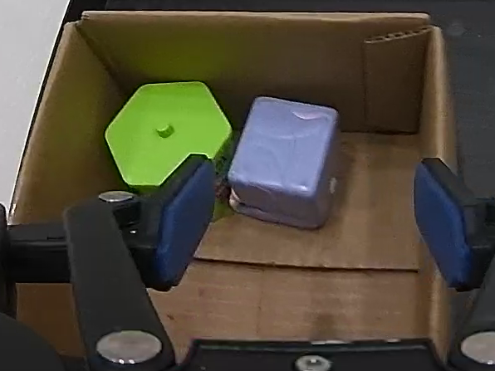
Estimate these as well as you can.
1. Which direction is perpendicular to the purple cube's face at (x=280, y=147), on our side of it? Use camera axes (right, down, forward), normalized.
(-0.21, -0.36, -0.91)
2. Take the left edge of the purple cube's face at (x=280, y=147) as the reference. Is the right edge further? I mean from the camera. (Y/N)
N
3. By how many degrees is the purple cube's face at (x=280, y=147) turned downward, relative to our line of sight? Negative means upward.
-25
